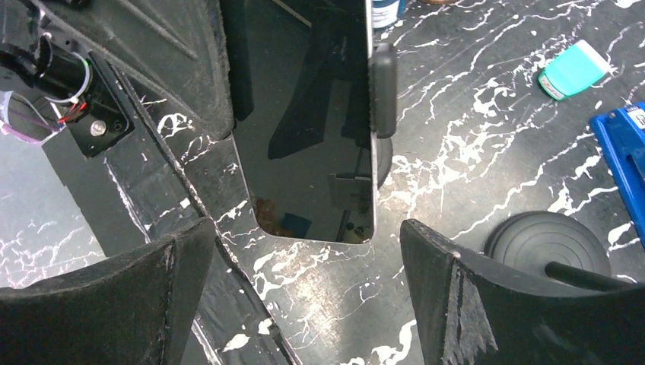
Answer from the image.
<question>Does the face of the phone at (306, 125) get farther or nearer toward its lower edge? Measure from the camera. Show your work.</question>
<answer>Normal (right, down, forward): x=-0.22, y=0.52, z=-0.82
Result: farther</answer>
